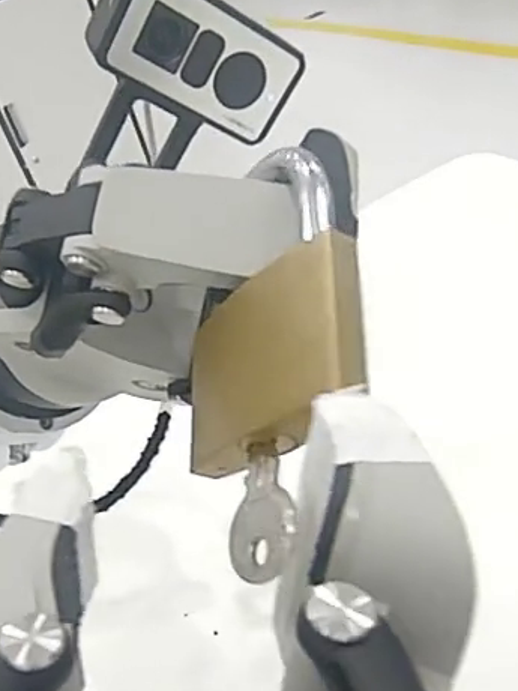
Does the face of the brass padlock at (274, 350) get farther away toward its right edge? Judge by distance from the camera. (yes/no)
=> No
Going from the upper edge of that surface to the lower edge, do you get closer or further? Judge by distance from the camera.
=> Closer
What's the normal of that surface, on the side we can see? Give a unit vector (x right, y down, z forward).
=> (-0.78, -0.25, -0.57)
